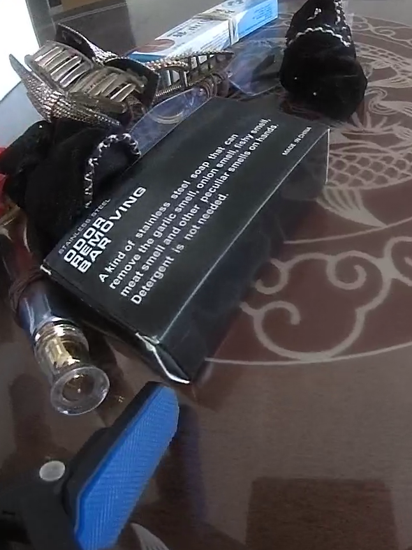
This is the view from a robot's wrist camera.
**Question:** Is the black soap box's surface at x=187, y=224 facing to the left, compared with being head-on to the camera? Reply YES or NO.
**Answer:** YES

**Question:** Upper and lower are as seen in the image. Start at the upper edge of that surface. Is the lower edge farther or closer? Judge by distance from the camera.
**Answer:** closer

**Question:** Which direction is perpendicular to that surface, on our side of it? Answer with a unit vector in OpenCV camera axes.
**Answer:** x=-0.22, y=-0.54, z=-0.81

